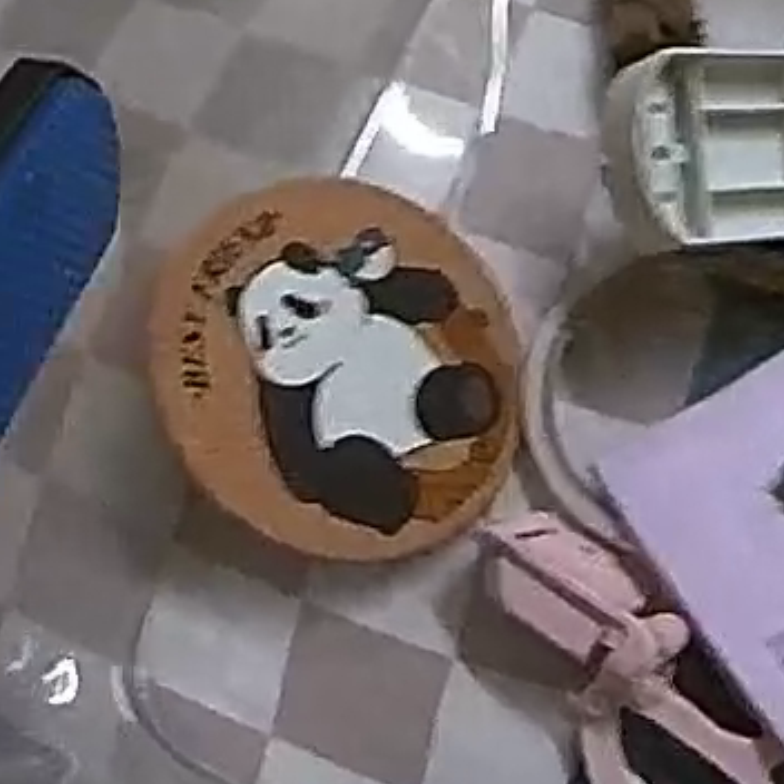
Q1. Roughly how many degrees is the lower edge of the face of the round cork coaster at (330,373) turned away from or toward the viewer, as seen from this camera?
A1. toward by 6°

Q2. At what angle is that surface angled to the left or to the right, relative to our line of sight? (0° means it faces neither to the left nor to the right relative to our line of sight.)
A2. right by 21°

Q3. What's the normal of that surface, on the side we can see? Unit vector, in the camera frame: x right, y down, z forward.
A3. (0.40, -0.10, -0.91)

